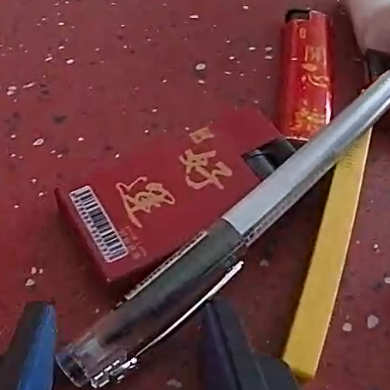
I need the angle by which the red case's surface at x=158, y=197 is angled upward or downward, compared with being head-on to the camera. up by 36 degrees
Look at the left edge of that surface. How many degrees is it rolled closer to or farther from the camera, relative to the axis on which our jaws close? farther by 7 degrees
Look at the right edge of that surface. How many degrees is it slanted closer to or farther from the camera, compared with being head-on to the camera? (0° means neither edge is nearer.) closer by 4 degrees
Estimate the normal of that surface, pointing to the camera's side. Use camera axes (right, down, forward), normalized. x=0.00, y=-0.59, z=-0.81
